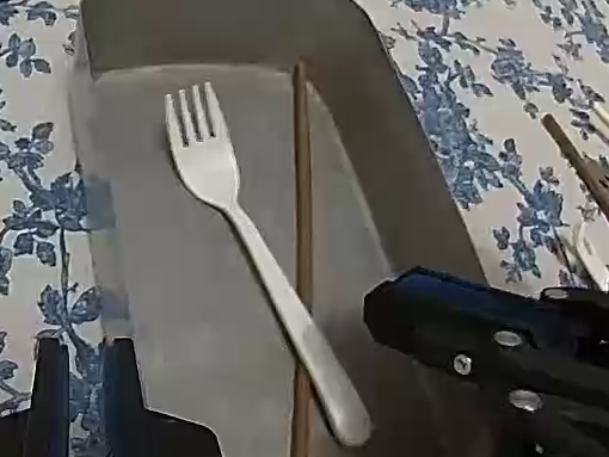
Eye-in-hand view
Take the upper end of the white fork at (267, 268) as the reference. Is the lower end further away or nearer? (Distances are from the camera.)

Nearer

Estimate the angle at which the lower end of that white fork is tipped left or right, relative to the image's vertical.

29° right

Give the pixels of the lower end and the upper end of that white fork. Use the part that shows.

(362, 445) and (167, 94)

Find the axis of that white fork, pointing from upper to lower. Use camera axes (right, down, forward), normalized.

x=0.49, y=0.80, z=-0.33

